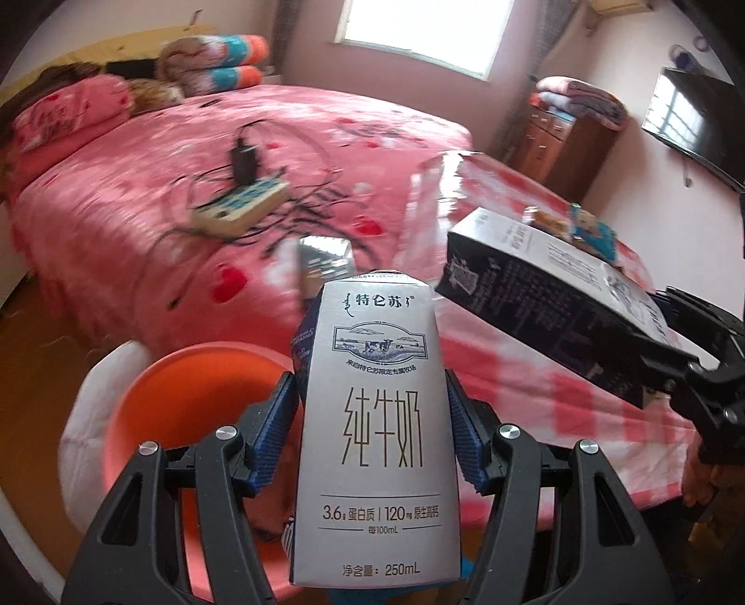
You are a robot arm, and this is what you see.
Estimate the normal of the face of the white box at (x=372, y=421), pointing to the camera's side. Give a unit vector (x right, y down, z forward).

(0.13, -0.67, -0.73)

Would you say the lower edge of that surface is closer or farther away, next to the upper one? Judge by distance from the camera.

closer

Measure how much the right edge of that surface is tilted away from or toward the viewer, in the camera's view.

away by 8 deg

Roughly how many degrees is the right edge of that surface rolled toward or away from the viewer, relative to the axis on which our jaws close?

away by 6 deg

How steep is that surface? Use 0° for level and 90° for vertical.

5 deg

